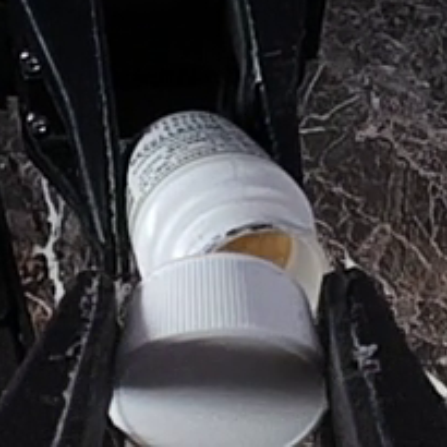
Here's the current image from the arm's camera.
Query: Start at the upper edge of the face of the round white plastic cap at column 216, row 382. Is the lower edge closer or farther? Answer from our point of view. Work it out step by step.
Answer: Normal (right, down, forward): [0.03, 0.60, -0.80]
Result: Farther.
